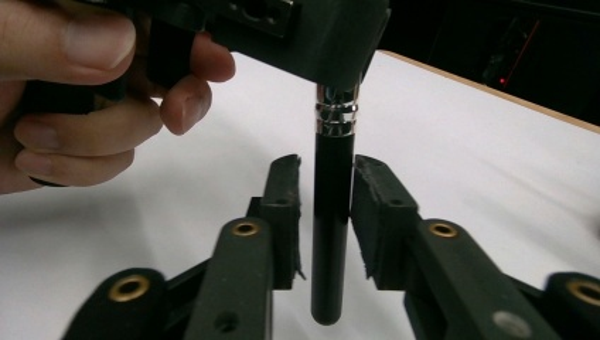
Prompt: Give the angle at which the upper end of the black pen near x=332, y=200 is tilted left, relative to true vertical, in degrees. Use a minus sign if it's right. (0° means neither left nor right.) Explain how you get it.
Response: Ends: upper x=337, y=85; lower x=326, y=324
Axis, lower to upper (right, down, forward): [0.02, -0.97, -0.25]
Up: [0.09, -0.81, -0.58]
Result: 9

